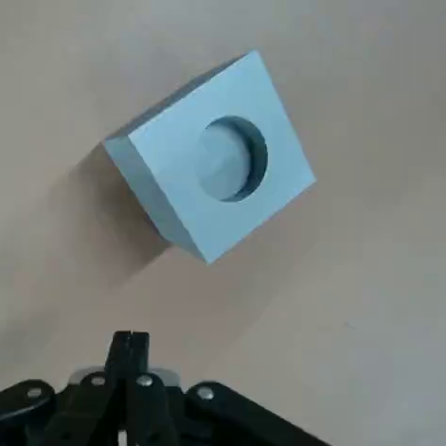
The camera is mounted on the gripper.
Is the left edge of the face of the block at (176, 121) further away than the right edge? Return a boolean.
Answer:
false
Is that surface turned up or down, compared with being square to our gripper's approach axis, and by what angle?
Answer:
down by 3°
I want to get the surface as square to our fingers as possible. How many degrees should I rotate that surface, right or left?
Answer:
turn it left by 18°
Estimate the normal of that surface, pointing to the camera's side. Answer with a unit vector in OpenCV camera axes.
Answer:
[0.47, 0.14, -0.87]
